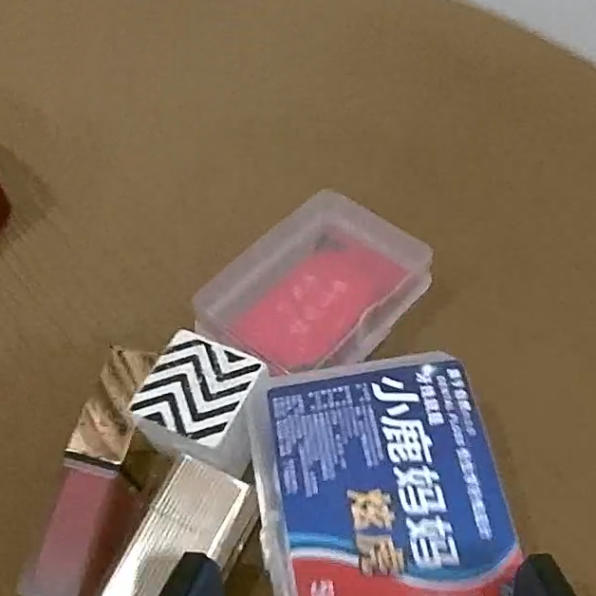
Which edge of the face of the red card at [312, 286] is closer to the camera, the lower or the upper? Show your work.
Normal (right, down, forward): [-0.06, -0.62, -0.78]
Result: lower
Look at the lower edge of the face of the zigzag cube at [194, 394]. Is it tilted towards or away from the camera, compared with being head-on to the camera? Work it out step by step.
Normal (right, down, forward): [-0.05, -0.62, -0.79]
Result: towards
